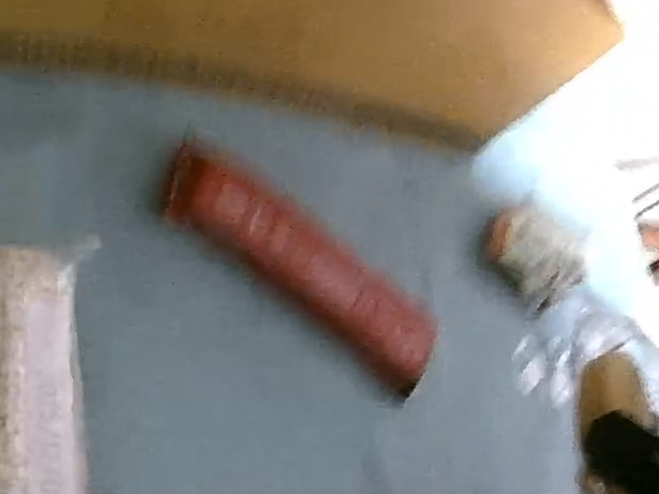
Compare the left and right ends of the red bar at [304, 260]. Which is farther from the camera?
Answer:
Right
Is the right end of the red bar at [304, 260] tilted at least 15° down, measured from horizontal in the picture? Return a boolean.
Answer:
True
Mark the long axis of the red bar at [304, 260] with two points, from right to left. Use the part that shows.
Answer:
[428, 368] and [172, 160]
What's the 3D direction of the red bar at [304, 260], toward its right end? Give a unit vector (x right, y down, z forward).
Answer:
[0.76, 0.60, 0.24]
